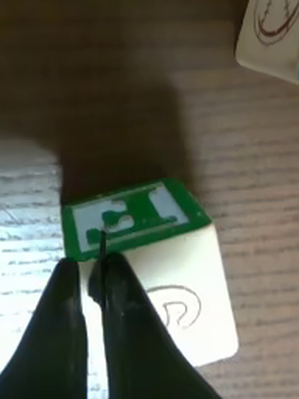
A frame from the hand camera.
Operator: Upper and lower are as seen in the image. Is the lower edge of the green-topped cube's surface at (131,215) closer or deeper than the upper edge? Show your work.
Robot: Normal (right, down, forward): [-0.13, -0.87, -0.47]
Result: Closer
